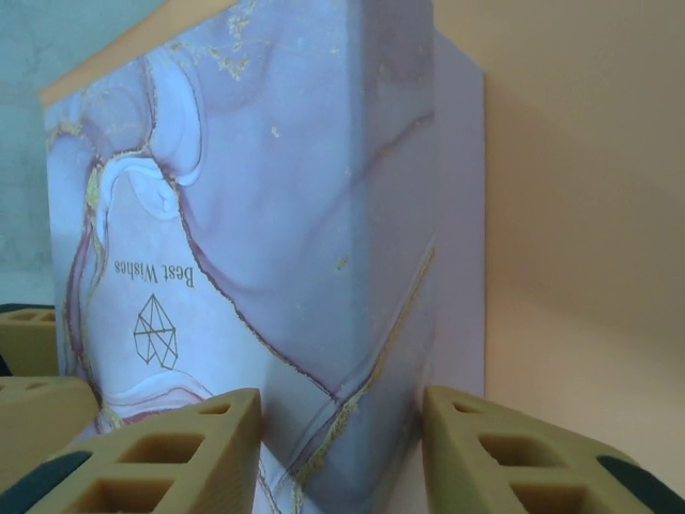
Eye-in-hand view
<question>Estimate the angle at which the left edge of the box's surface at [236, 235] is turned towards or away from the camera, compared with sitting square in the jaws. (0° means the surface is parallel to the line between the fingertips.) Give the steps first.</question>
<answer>Normal (right, down, forward): x=-0.62, y=0.07, z=-0.78
Line between the fingertips: x=1.00, y=0.00, z=-0.01
Result: Away from the camera by 38 degrees.</answer>
